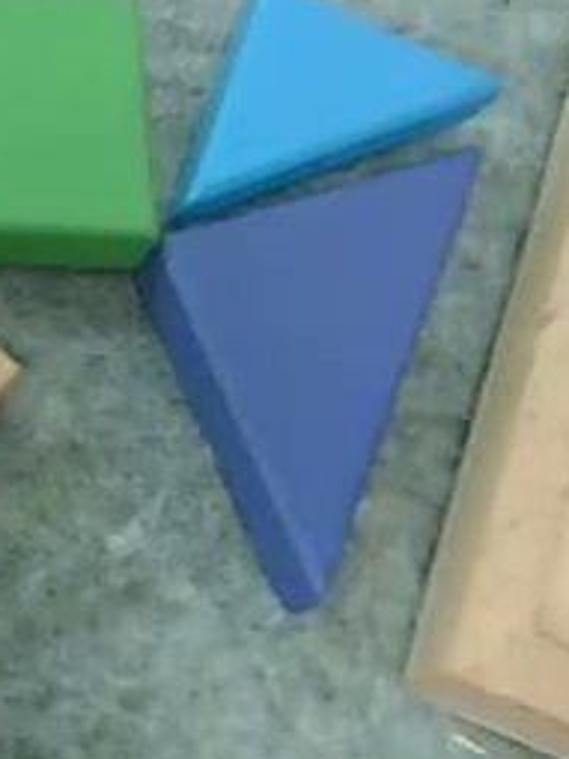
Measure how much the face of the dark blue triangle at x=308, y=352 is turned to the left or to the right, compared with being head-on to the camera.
29° to the right
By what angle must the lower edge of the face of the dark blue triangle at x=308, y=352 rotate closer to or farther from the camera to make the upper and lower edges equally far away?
turn it 26° farther from the camera
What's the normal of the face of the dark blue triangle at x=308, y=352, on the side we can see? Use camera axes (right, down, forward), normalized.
[0.44, -0.38, -0.81]
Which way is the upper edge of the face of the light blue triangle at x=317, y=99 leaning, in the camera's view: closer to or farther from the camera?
farther from the camera
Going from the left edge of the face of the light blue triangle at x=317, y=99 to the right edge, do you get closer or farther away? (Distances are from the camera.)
farther away
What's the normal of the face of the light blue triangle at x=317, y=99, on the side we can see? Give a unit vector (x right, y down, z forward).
[0.45, -0.36, -0.82]
